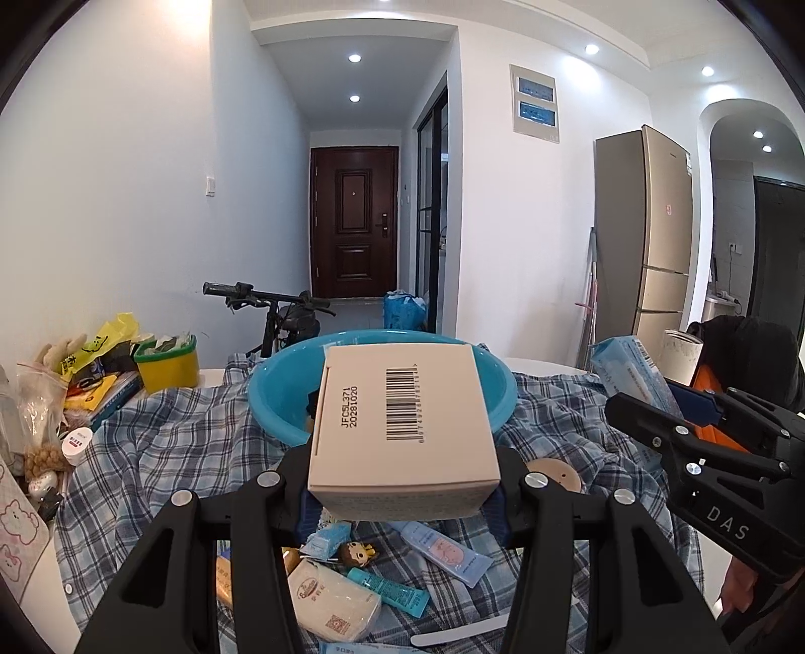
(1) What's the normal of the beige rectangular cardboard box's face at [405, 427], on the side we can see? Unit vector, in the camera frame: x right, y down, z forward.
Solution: [0.03, -0.71, -0.70]
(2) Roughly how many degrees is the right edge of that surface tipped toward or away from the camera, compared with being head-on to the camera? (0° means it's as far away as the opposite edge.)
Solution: Away by 2 degrees.
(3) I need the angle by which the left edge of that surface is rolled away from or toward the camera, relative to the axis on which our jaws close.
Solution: Toward by 1 degree.
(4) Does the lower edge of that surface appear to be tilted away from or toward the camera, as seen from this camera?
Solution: Toward.
